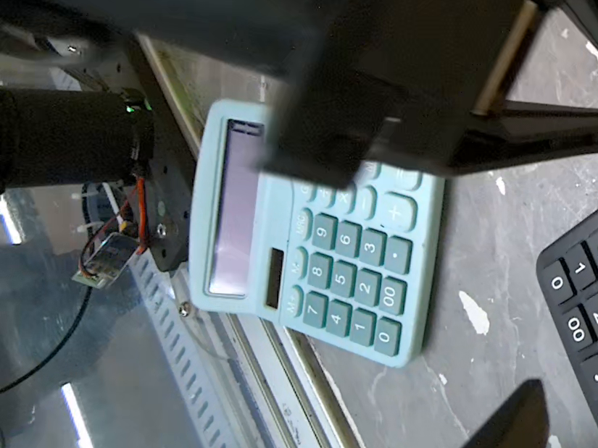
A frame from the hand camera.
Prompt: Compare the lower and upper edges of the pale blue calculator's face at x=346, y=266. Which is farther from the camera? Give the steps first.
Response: Normal (right, down, forward): [-0.80, 0.13, -0.59]
Result: the lower edge

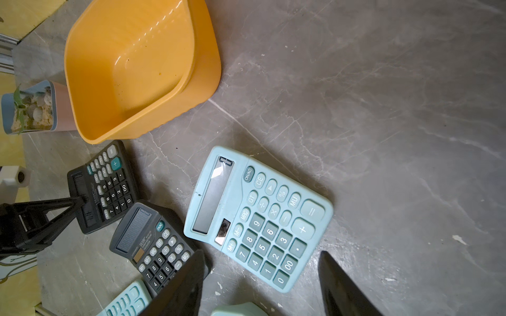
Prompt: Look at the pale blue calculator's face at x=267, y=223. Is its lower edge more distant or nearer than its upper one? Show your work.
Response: Normal (right, down, forward): [-0.31, 0.10, -0.95]
Result: more distant

